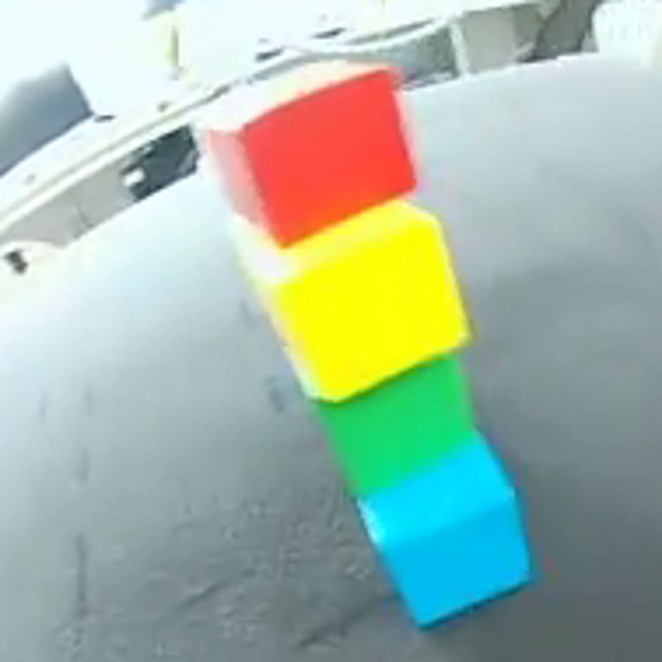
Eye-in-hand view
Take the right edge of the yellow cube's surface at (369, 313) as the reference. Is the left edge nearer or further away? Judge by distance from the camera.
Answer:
nearer
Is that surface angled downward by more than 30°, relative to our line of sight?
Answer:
no
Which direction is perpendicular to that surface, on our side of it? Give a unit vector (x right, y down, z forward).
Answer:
x=0.24, y=0.23, z=-0.94
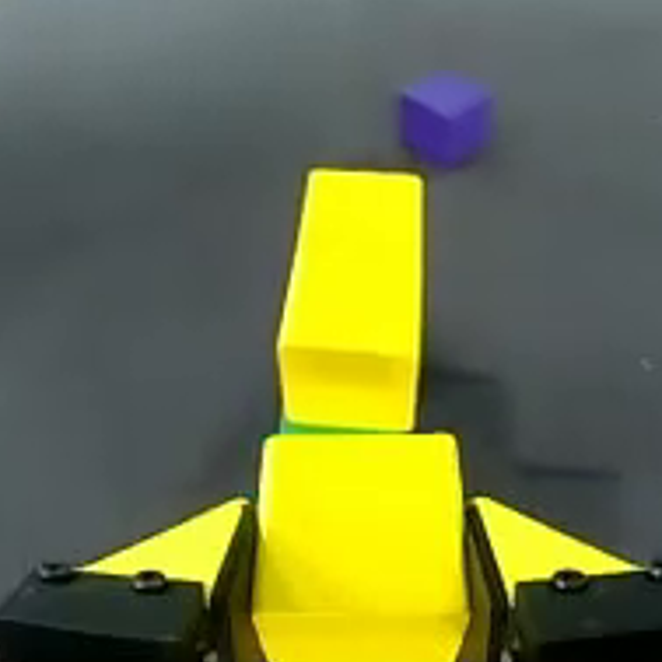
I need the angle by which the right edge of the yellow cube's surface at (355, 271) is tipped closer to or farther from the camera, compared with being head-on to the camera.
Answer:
1° closer
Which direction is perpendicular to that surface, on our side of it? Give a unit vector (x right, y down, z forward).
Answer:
x=-0.04, y=-0.64, z=-0.77
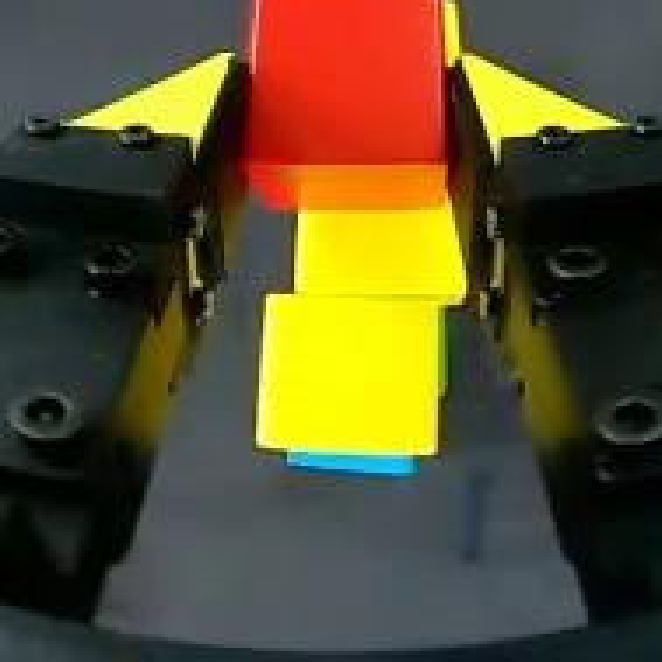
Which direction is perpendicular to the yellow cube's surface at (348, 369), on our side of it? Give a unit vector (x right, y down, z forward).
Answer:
x=-0.13, y=-0.03, z=-0.99
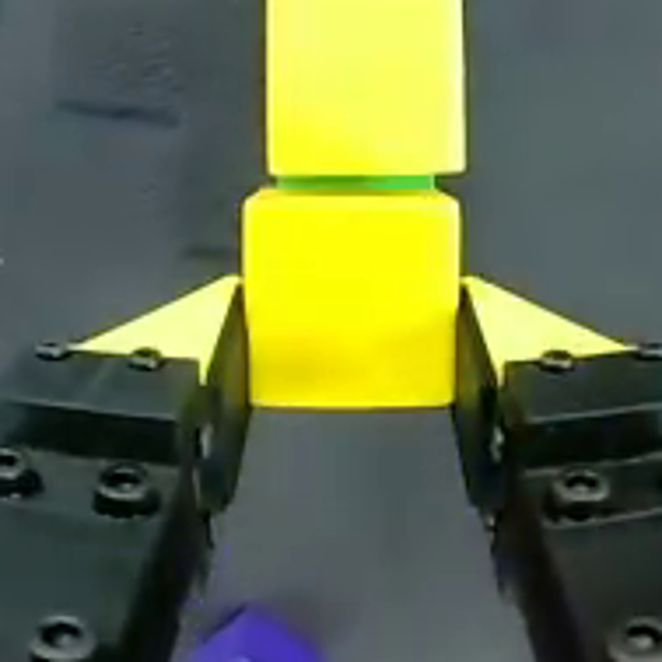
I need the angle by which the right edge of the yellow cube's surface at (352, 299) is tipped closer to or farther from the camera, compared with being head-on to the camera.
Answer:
4° closer
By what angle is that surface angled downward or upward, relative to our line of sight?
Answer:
10° down
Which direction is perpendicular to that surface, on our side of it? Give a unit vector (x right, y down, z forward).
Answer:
x=-0.10, y=0.22, z=-0.97
